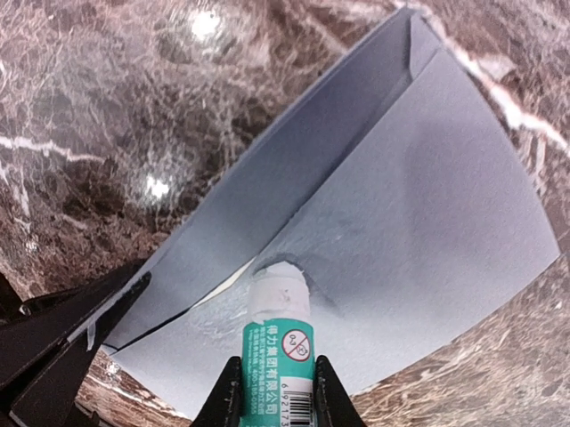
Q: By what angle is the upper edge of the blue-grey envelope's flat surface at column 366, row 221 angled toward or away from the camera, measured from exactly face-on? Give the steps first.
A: Normal (right, down, forward): [-0.14, 0.36, -0.92]
Result: toward by 23°
